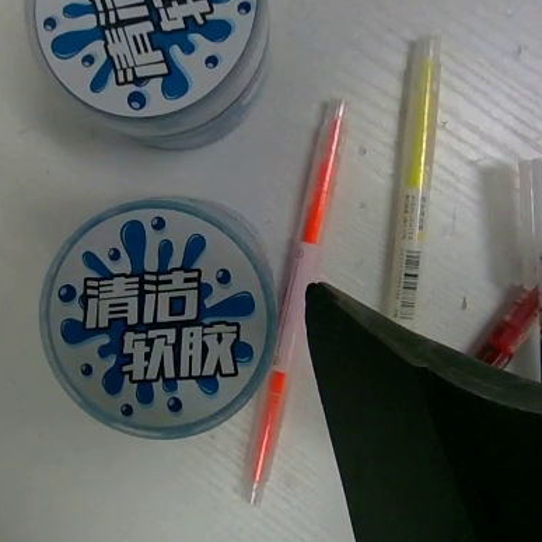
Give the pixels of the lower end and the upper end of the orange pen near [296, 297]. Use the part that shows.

[251, 504] and [338, 100]

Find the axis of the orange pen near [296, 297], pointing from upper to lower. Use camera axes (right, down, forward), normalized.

x=-0.21, y=0.97, z=0.13

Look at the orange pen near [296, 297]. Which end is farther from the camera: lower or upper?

the lower end

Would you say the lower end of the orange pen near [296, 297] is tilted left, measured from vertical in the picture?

yes

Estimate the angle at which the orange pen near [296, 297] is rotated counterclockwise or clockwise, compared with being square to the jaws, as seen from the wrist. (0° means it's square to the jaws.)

clockwise by 16°

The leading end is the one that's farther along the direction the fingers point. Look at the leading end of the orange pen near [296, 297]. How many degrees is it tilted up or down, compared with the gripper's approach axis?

up by 45°

